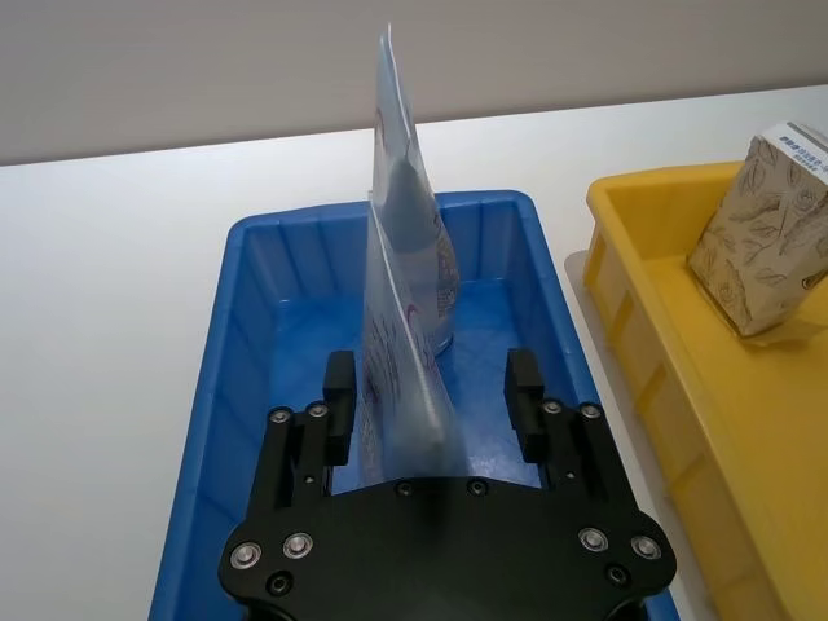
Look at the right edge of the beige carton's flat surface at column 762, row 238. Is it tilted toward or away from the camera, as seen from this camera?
Toward.
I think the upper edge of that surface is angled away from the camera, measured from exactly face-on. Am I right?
No.
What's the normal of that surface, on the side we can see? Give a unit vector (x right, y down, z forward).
[-0.98, 0.17, -0.12]
